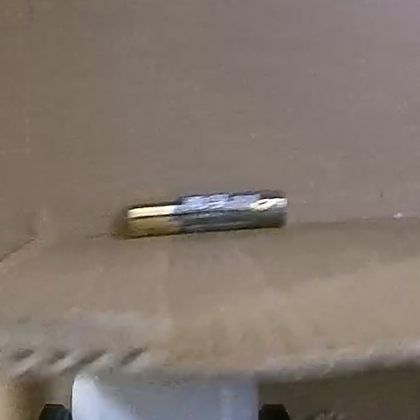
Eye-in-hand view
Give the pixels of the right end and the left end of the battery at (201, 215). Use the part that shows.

(287, 208) and (114, 224)

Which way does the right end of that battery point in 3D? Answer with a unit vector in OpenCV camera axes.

[0.99, -0.09, 0.07]

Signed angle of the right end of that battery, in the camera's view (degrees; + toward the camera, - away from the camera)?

-3

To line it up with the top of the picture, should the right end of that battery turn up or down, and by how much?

turn it down by 5 degrees

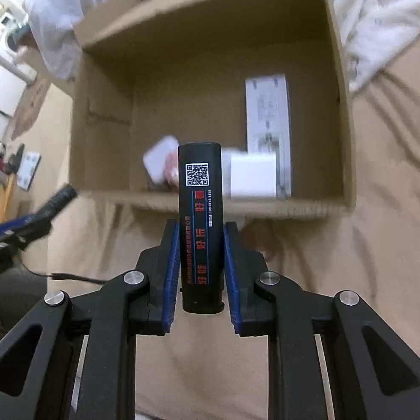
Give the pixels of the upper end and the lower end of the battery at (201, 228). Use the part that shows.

(197, 142) and (205, 313)

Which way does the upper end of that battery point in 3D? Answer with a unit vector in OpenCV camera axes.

[-0.04, -1.00, -0.08]

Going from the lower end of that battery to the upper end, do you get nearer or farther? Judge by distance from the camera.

nearer

